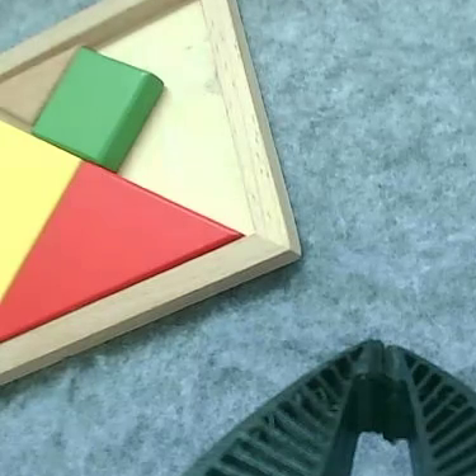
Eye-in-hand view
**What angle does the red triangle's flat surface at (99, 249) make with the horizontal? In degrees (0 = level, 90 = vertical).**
1 deg.

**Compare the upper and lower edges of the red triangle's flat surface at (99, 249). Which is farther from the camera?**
The upper edge.

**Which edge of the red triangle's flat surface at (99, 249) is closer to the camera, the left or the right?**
The right edge.

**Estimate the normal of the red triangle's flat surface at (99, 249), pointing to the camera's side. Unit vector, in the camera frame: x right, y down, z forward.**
[-0.53, -0.28, -0.80]

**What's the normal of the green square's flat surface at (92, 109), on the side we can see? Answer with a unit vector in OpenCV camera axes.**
[-0.51, -0.27, -0.82]

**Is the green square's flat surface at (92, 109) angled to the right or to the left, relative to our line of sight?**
To the left.

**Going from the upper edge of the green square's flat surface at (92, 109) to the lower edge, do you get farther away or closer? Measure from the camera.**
Closer.

